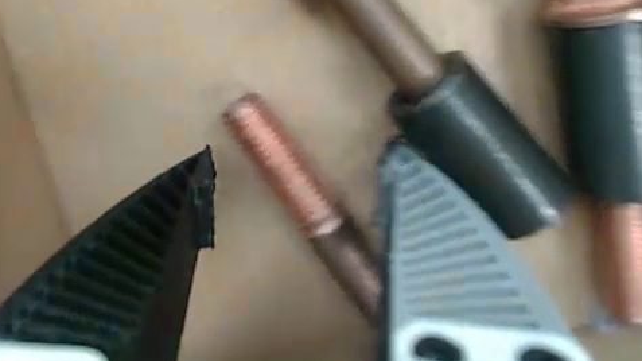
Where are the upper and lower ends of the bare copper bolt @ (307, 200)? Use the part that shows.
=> (236, 99) and (385, 312)
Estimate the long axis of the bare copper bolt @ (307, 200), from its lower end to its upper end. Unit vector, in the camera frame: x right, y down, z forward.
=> [-0.55, -0.78, -0.30]
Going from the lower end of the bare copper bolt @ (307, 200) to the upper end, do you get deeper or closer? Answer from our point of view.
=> Closer.
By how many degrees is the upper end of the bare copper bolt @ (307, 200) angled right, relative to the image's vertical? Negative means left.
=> -35
